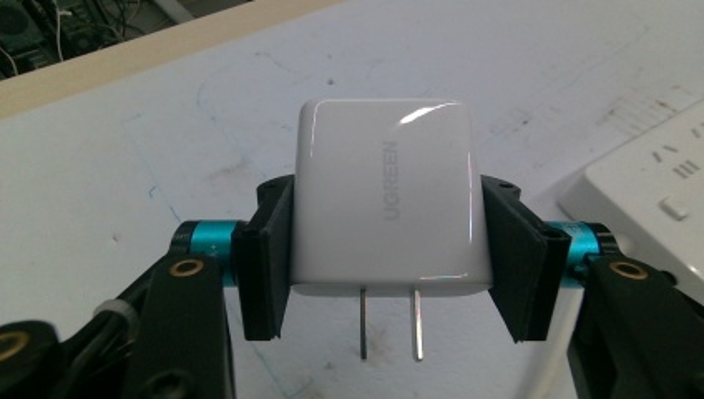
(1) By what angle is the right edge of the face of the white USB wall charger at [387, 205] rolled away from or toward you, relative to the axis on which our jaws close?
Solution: Toward me by 1 degree
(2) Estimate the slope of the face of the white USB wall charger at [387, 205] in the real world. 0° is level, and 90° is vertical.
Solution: 15 degrees
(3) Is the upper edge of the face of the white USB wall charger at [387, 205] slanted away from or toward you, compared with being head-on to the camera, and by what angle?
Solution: Away from me by 18 degrees
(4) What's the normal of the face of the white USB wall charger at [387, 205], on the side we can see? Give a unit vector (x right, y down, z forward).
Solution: (-0.01, -0.32, -0.95)
